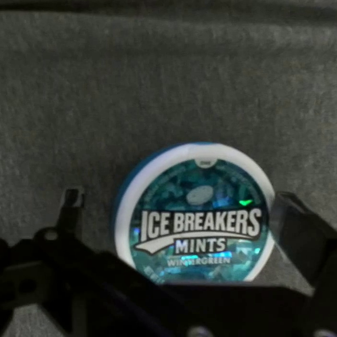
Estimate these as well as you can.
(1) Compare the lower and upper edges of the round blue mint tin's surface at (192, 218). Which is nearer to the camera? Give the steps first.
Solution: Normal (right, down, forward): (0.31, 0.13, -0.94)
Result: upper
